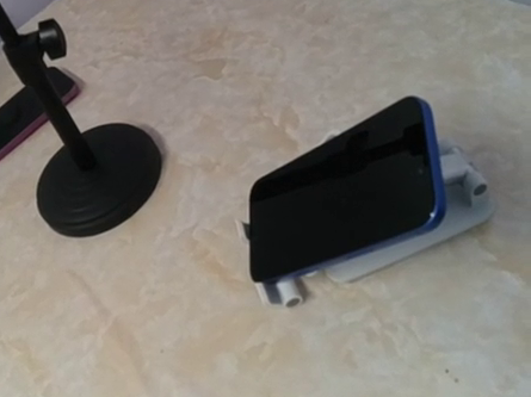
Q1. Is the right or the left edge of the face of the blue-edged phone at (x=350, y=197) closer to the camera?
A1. Right.

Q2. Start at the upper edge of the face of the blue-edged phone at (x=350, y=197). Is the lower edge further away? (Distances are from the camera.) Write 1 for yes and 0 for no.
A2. 0

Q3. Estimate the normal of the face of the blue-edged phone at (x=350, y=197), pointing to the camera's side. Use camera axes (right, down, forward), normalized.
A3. (-0.79, -0.23, -0.56)

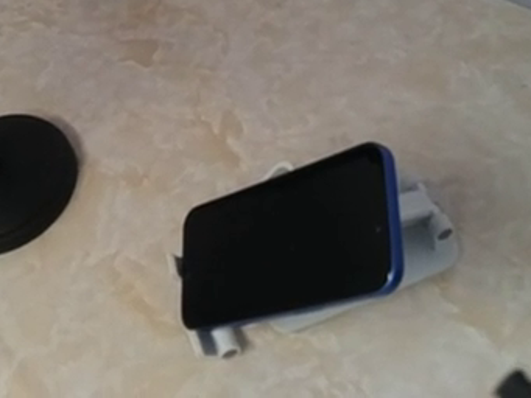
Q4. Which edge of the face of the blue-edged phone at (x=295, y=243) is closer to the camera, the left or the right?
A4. Right.

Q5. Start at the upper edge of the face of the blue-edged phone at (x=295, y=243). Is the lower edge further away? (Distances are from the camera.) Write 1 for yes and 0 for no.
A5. 0

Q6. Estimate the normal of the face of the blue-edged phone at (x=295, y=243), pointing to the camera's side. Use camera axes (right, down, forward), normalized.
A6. (-0.72, -0.22, -0.65)

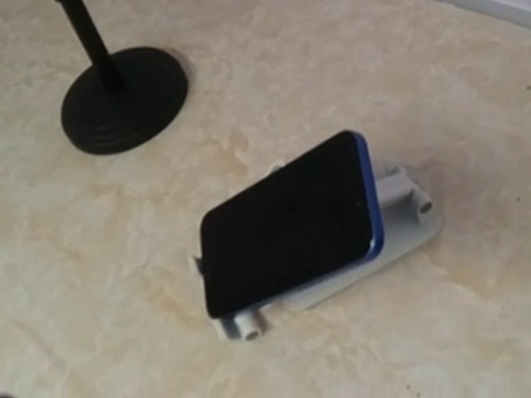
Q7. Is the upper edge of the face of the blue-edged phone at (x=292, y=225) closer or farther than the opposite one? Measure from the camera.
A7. Farther.

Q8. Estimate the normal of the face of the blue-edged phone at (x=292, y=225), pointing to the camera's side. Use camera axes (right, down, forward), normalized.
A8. (-0.79, -0.16, -0.60)

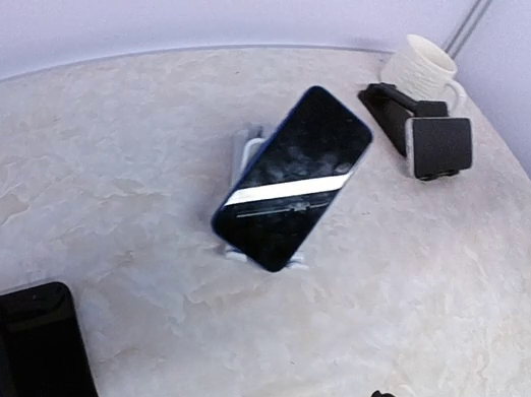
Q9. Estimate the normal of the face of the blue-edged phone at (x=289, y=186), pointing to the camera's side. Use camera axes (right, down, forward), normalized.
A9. (0.21, 0.07, -0.98)

